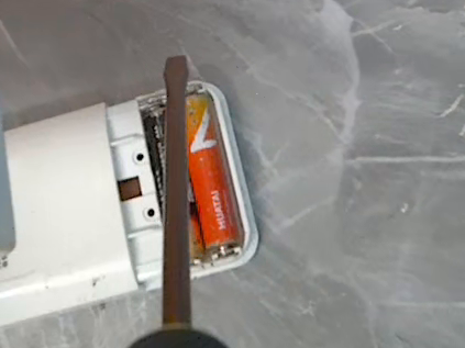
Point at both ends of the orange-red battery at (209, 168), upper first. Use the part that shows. (197, 93) and (222, 246)
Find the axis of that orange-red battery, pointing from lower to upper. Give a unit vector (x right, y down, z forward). x=-0.18, y=-0.94, z=0.29
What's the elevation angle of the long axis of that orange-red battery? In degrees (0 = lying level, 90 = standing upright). 1 degree.
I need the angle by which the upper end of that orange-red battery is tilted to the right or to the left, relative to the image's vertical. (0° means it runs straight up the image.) To the left by 9 degrees.
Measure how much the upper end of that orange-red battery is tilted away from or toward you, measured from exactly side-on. Away from me by 17 degrees.
